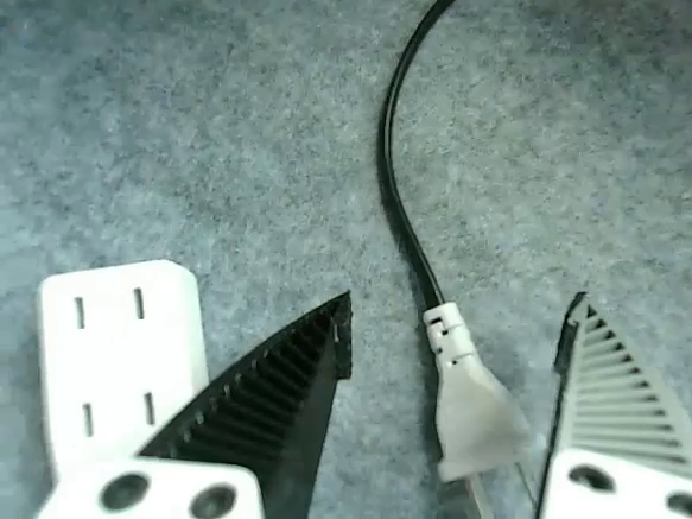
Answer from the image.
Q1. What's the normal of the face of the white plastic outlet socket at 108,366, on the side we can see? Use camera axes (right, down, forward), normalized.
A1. x=0.08, y=-0.25, z=-0.97

